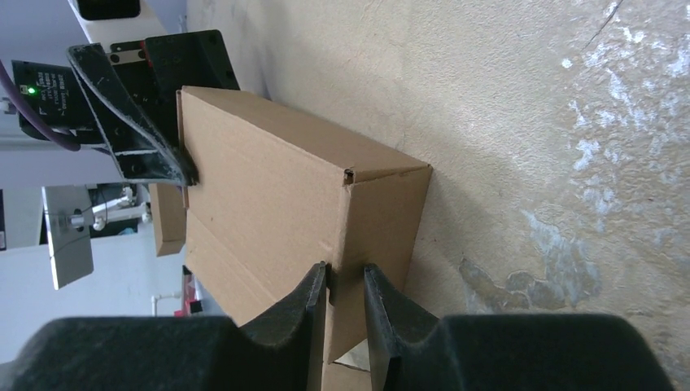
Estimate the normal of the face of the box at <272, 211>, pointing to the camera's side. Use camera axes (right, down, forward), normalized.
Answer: (-0.75, 0.13, -0.65)
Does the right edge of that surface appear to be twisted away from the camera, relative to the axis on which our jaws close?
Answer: No
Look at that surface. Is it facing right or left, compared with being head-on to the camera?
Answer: Left
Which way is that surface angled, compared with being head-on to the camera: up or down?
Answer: Down
